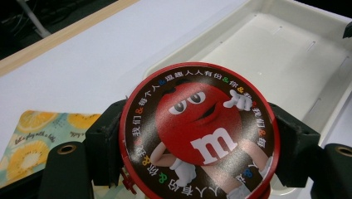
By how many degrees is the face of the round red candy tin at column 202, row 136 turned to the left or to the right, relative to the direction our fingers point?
4° to the right

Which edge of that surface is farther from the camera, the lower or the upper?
the upper edge

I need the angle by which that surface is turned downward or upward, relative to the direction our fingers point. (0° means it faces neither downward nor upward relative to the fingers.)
42° upward

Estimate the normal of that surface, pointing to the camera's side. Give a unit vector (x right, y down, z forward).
(0.05, -0.41, -0.91)

